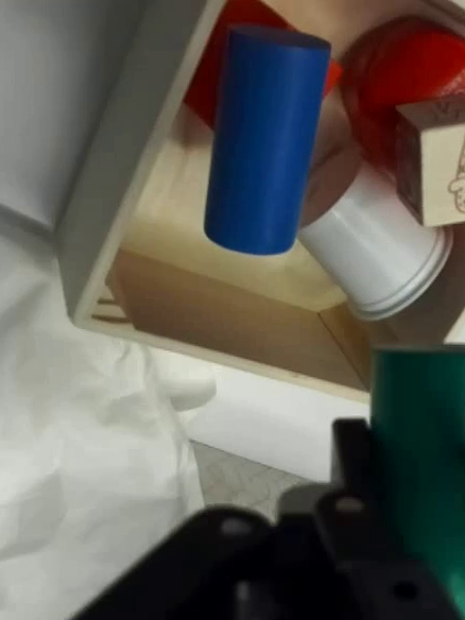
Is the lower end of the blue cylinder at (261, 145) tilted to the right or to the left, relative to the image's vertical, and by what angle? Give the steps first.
Ends: lower (246, 253); upper (278, 28)
Result: To the left by 8°

